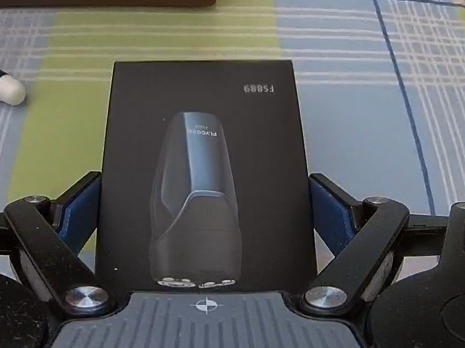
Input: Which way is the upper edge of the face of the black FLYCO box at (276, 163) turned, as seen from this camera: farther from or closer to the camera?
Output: farther from the camera
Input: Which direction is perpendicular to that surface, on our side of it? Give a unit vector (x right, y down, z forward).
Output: [0.07, -0.32, -0.94]
